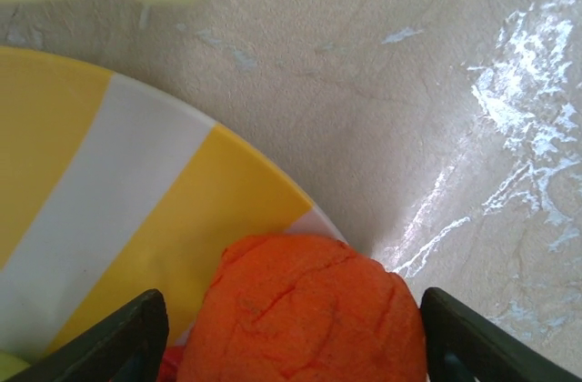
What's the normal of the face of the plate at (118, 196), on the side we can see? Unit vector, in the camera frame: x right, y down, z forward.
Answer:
[-0.08, 0.39, -0.92]
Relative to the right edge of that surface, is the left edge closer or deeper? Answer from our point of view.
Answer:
Deeper.
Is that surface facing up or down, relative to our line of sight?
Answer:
Down.
